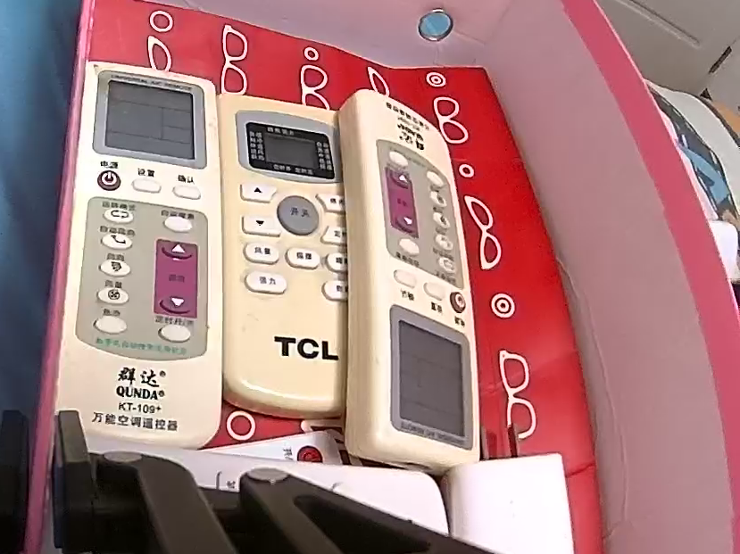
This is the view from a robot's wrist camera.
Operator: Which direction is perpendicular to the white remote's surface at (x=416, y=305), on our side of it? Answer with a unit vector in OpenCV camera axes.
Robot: [0.62, -0.40, -0.68]
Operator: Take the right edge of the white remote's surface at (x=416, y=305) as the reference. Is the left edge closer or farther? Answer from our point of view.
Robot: closer
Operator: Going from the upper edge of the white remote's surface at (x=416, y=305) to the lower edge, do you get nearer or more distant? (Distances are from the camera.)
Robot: nearer
